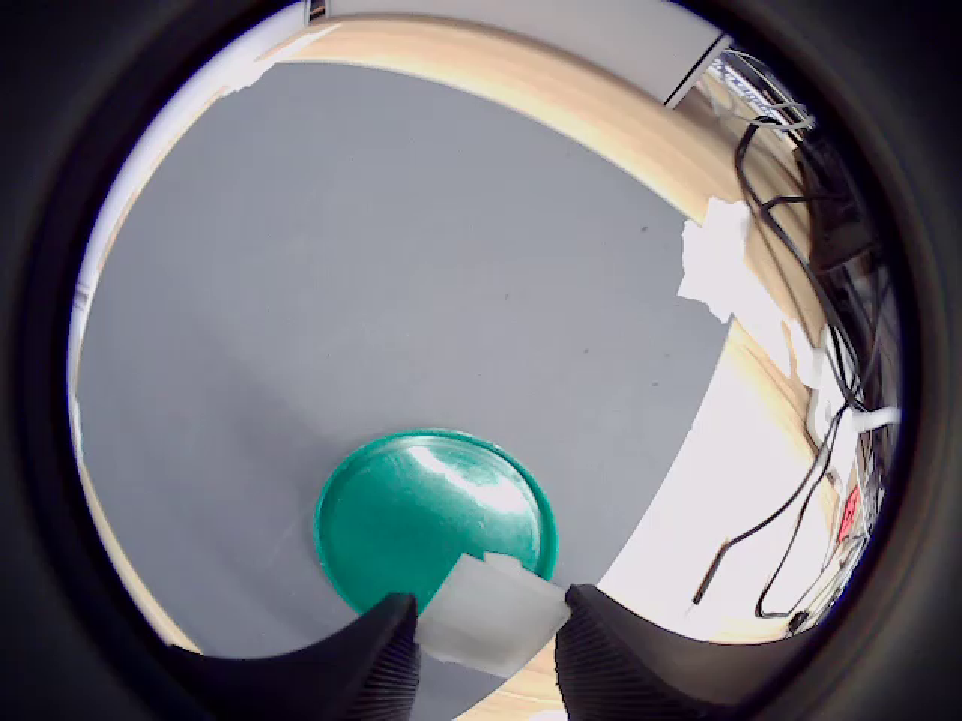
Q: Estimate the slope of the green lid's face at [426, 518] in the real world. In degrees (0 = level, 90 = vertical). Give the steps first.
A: Normal (right, down, forward): [0.09, -0.14, -0.99]
Up: [0.09, -0.15, -0.98]
Result: 1°
